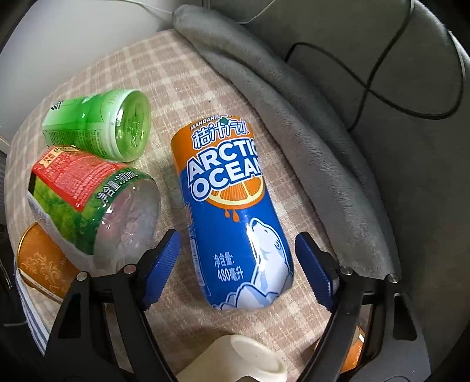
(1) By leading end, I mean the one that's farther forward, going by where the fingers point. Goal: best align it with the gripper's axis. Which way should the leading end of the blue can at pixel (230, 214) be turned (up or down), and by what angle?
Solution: Turn it down by 59 degrees
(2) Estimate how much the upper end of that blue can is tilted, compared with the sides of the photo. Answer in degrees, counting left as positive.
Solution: 14
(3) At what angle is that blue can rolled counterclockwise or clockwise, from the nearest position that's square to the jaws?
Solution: Counterclockwise by 16 degrees
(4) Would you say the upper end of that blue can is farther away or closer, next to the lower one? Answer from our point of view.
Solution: Farther away
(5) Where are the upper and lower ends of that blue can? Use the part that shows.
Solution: (207, 117) and (254, 309)
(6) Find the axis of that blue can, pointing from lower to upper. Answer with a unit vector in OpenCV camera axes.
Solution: (-0.24, -0.94, 0.24)
